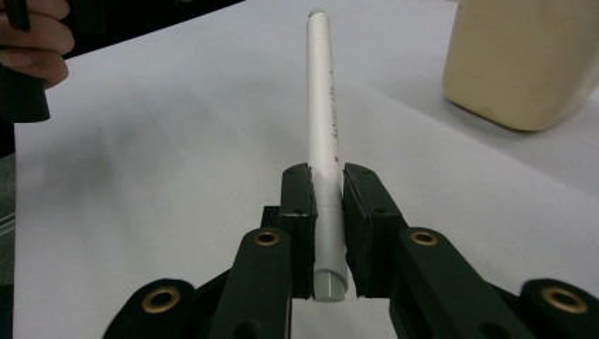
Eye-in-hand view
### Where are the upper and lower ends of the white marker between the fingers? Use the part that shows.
(318, 10) and (332, 301)

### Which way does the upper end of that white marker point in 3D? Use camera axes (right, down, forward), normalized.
(0.00, -0.86, 0.52)

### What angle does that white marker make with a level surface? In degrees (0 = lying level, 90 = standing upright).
13 deg

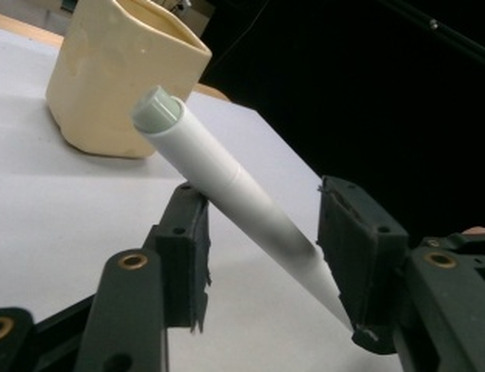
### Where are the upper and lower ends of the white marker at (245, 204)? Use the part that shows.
(141, 98) and (354, 316)

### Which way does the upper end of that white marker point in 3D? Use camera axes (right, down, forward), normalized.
(-0.62, -0.65, -0.44)

